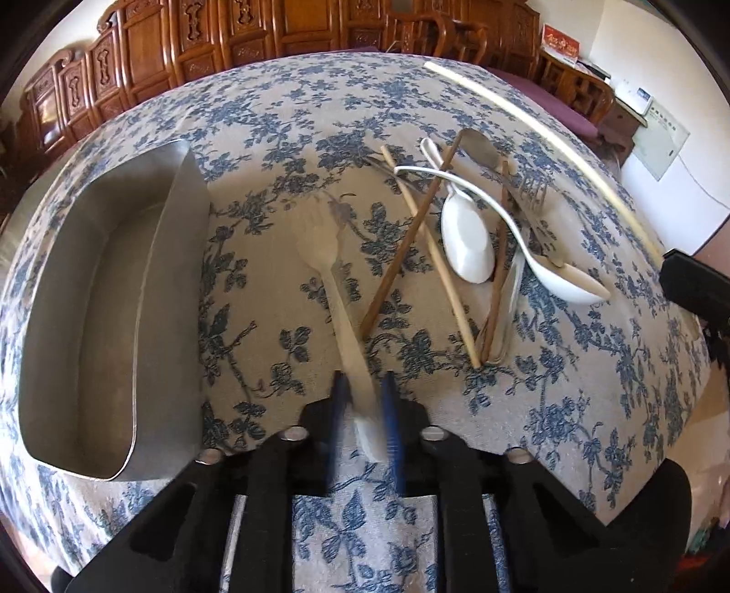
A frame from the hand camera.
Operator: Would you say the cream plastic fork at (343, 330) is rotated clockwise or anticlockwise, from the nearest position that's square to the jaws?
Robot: Anticlockwise.
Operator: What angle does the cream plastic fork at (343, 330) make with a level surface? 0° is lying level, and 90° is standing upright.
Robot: 4 degrees.
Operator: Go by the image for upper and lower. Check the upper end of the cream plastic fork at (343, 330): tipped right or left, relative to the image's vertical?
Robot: Left.
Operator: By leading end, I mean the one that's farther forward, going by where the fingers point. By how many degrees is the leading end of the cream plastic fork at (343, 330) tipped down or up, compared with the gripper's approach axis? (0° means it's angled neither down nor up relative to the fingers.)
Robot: 45 degrees up.
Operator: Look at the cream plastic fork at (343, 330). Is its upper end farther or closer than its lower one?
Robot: Farther.
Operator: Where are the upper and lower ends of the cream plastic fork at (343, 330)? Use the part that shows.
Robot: (307, 197) and (384, 462)
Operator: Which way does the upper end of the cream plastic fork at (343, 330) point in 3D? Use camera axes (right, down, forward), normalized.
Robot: [-0.29, -0.81, 0.51]
